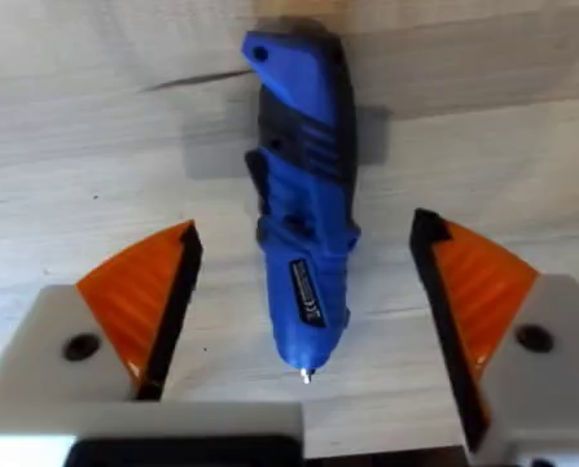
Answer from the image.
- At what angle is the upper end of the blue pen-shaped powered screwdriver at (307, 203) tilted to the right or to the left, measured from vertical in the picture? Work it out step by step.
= Ends: upper (307, 18); lower (307, 382)
Result: 0°
